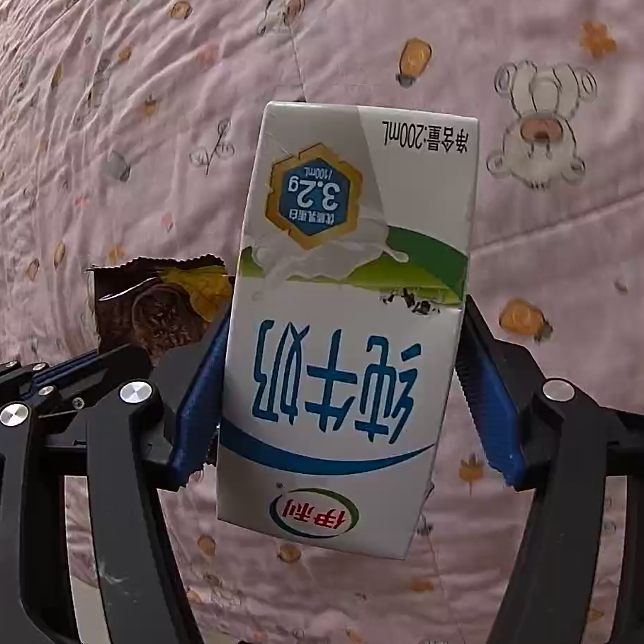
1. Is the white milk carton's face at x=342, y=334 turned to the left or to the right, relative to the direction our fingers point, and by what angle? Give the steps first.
Normal (right, down, forward): (-0.21, 0.10, -0.97)
Fingers: (0.04, -0.52, 0.86)
Result: 11° left
